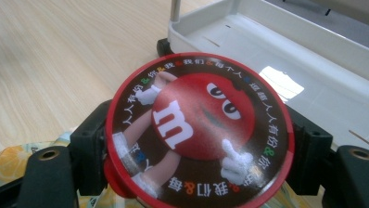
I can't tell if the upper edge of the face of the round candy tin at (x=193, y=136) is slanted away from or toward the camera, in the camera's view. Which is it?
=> Away
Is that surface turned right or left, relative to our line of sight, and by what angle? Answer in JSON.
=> {"direction": "right", "degrees": 8}
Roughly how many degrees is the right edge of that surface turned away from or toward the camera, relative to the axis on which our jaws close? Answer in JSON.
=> {"direction": "away", "degrees": 1}
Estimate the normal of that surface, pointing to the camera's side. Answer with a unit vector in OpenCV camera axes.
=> [0.08, -0.52, -0.85]
